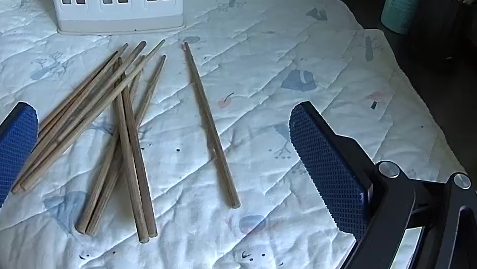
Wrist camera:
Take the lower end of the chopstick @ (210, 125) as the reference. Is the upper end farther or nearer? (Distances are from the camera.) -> farther
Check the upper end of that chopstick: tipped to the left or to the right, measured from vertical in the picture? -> left
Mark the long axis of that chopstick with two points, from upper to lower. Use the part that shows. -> (184, 42) and (235, 208)
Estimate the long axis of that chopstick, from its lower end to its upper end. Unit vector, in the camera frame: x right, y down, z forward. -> [-0.29, -0.75, 0.59]
